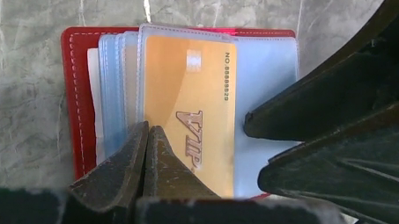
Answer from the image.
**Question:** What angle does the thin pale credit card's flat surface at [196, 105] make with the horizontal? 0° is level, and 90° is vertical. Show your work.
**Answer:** Normal (right, down, forward): x=0.63, y=0.08, z=-0.77
Up: x=0.67, y=0.06, z=-0.74
Result: 3 degrees

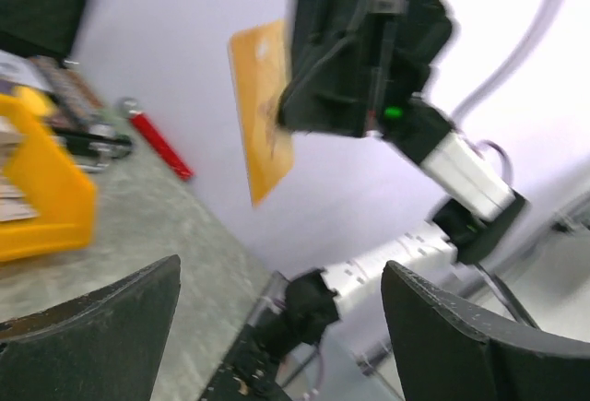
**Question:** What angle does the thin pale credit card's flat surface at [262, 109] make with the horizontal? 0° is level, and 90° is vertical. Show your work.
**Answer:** Normal (right, down, forward): x=0.83, y=0.17, z=-0.53
Up: x=0.72, y=-0.66, z=-0.19
Result: 54 degrees

